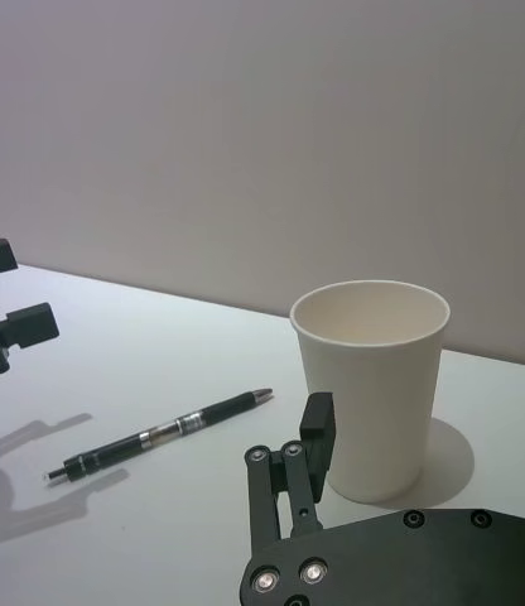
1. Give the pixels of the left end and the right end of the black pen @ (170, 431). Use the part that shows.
(45, 479) and (272, 392)
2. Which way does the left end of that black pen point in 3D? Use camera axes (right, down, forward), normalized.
(-0.91, 0.26, -0.33)
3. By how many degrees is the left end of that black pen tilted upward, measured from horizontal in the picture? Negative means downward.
-21
